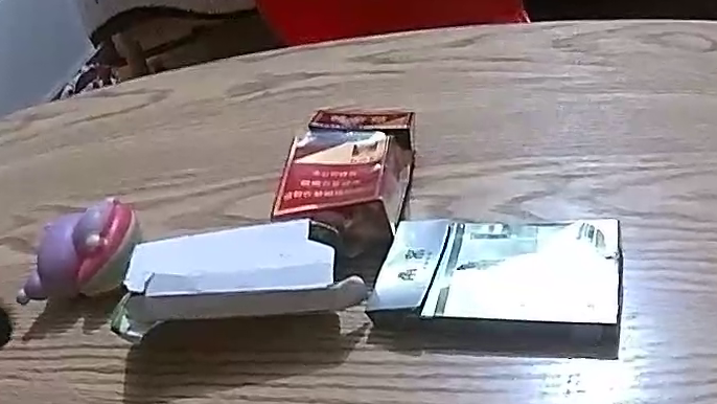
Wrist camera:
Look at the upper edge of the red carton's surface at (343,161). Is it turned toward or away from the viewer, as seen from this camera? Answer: Away.
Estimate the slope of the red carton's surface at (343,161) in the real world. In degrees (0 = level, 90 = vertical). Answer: 5 degrees.
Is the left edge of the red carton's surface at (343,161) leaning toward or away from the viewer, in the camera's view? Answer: Away.
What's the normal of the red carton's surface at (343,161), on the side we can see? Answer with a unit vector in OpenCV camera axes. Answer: x=-0.17, y=-0.78, z=-0.60
